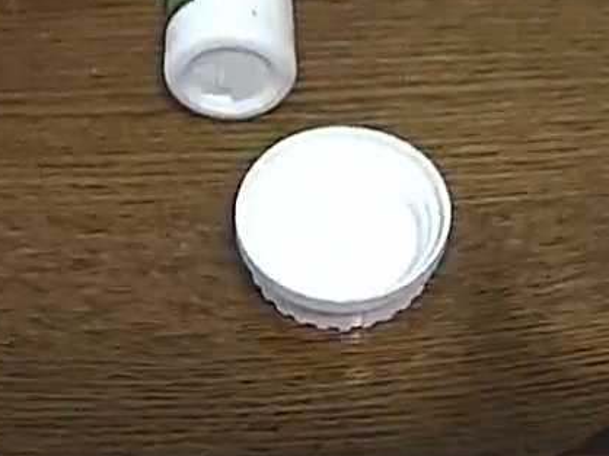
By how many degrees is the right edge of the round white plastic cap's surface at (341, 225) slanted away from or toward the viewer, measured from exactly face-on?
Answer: 3 deg away from the viewer
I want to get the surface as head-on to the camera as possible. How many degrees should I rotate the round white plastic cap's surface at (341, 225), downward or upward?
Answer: turn it 28 deg downward
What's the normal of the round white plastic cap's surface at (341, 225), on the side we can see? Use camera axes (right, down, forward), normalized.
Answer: (0.02, -0.47, -0.88)
